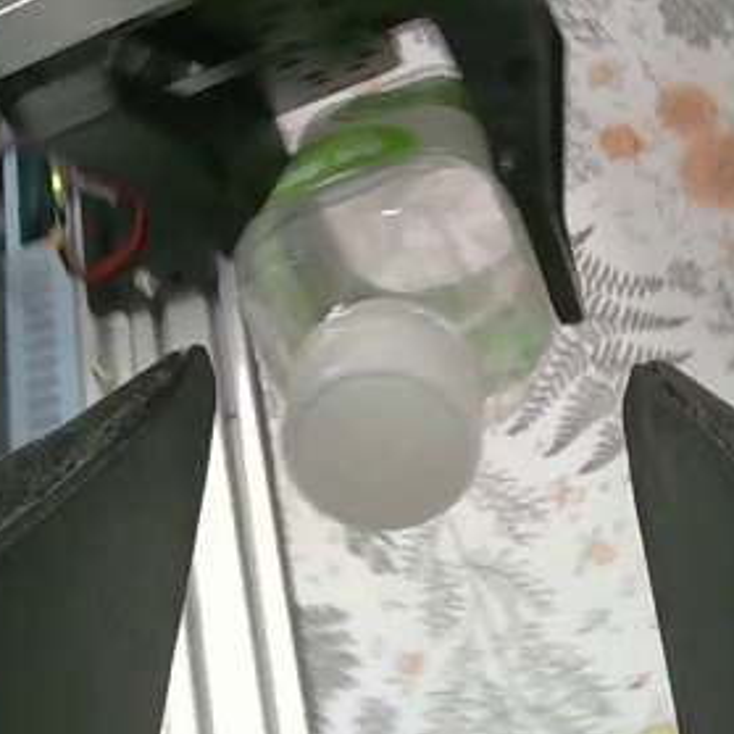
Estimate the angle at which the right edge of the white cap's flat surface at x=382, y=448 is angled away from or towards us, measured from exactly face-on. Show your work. Normal (right, down, forward): [-0.05, 0.37, -0.93]
Result: towards by 2 deg
